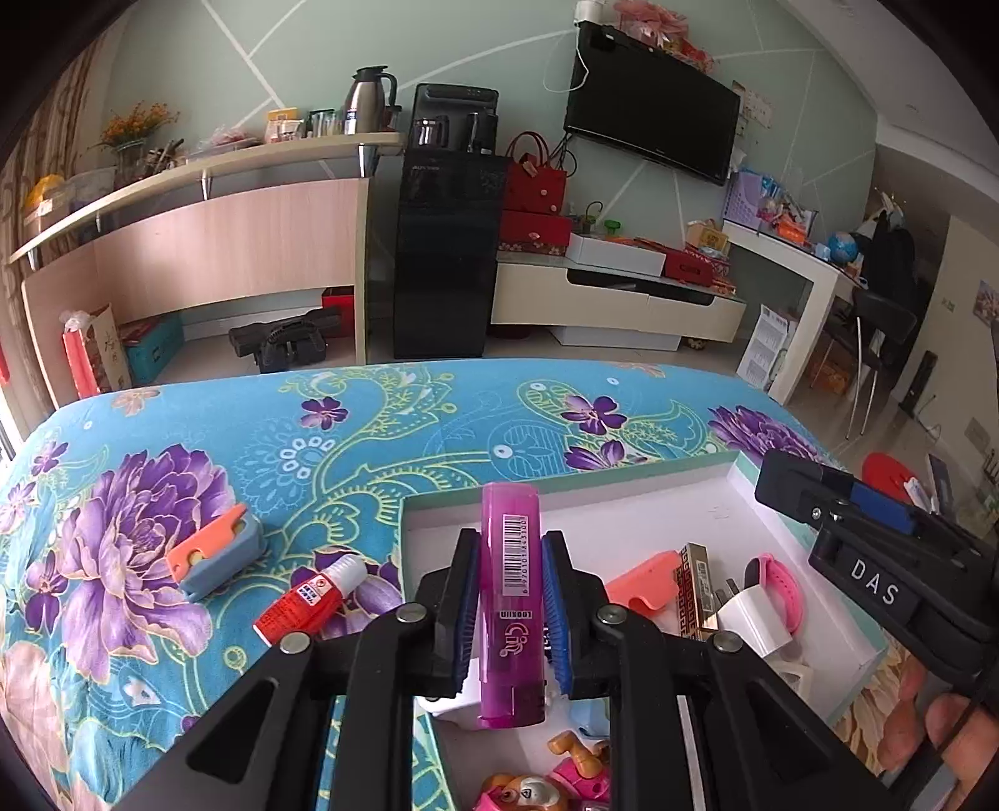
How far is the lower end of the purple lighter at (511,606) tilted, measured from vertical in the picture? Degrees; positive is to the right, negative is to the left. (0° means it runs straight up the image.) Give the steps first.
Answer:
Ends: lower (511,728); upper (510,482)
Result: 0
